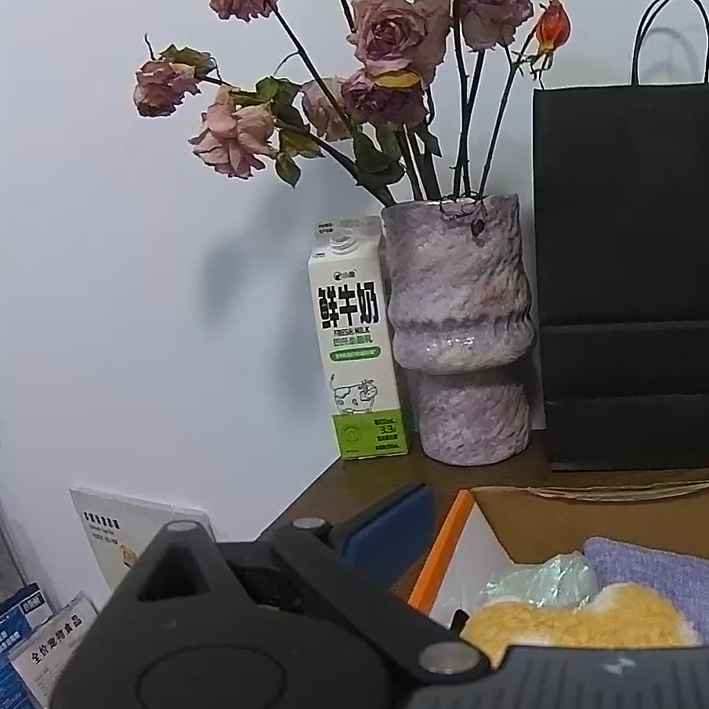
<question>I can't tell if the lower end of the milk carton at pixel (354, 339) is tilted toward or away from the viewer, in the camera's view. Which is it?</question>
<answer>away</answer>
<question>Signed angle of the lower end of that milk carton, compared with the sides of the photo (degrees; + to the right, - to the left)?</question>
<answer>9</answer>
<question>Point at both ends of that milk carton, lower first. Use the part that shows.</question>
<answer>(378, 458) and (339, 220)</answer>
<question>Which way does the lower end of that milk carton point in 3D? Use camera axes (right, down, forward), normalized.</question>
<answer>x=0.17, y=0.97, z=0.17</answer>
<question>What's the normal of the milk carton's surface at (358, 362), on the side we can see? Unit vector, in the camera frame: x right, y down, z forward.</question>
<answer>x=-0.24, y=0.23, z=-0.94</answer>
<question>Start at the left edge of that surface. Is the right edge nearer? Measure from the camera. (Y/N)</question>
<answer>Y</answer>
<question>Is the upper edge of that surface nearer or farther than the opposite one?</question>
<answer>nearer</answer>
